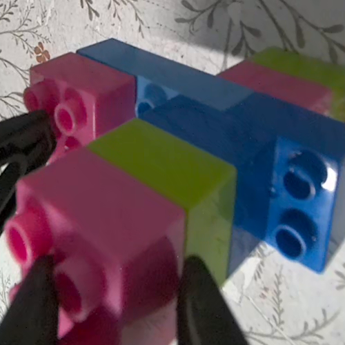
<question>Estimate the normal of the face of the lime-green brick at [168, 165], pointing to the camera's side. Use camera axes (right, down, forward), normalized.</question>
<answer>[0.10, -0.81, -0.57]</answer>
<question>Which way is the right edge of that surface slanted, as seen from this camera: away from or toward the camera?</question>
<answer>away</answer>
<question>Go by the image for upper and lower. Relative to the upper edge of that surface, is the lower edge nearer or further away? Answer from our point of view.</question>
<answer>nearer</answer>
